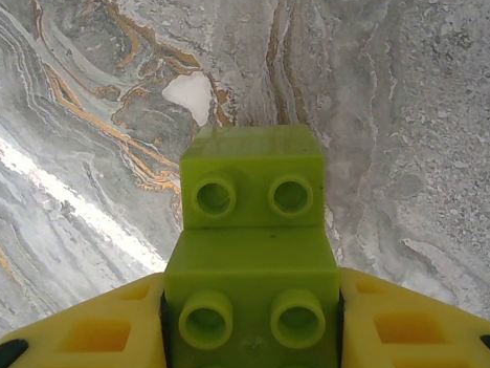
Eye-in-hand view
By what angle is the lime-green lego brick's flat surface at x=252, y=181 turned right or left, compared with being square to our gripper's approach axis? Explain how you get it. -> Normal (right, down, forward): (-0.02, 0.23, -0.97)
Fingers: (0.00, -0.52, 0.85)
Result: 1 degree left.
